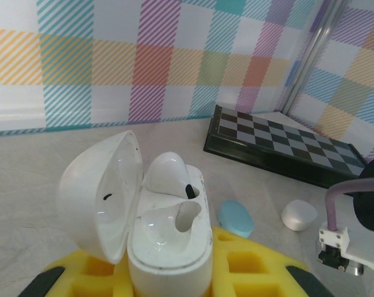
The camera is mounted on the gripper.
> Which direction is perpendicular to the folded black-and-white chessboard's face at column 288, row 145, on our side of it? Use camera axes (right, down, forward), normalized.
(0.23, -0.82, -0.52)
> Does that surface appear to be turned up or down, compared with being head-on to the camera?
Up.
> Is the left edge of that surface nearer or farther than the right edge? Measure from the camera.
Nearer.
